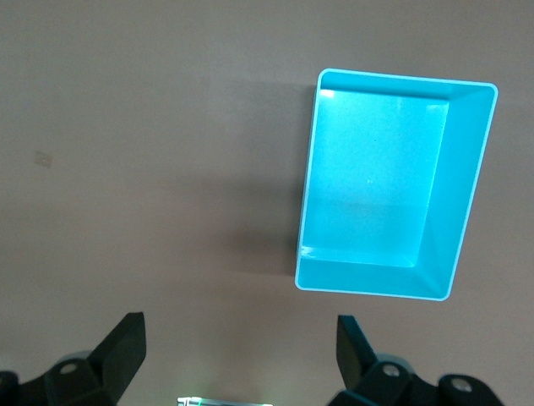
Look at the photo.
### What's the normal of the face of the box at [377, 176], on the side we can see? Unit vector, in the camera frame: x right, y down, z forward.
(-0.02, 0.24, -0.97)

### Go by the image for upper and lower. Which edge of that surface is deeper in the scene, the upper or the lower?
Lower

